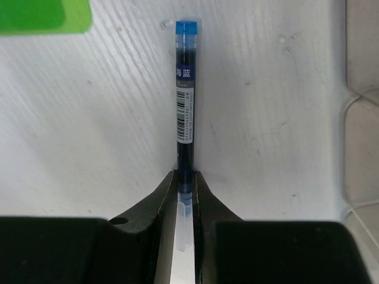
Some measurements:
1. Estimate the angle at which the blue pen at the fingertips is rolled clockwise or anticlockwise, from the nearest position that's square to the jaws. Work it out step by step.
Ends: upper <186, 21>; lower <185, 214>
Axis, lower to upper (right, down, forward): x=0.02, y=-0.87, z=-0.49
Fingers: x=0.02, y=-0.75, z=0.66
Result: 1° clockwise
